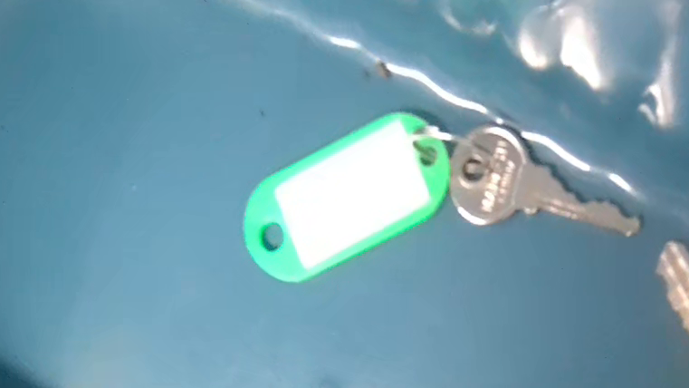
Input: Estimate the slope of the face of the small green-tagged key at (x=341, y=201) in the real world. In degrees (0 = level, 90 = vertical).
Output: 2 deg.
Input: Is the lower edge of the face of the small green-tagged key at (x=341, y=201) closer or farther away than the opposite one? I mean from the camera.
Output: Closer.
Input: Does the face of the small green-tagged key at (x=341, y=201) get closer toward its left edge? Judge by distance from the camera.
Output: No.
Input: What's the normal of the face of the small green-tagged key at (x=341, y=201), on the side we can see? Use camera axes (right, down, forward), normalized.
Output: x=-0.30, y=-0.27, z=-0.91
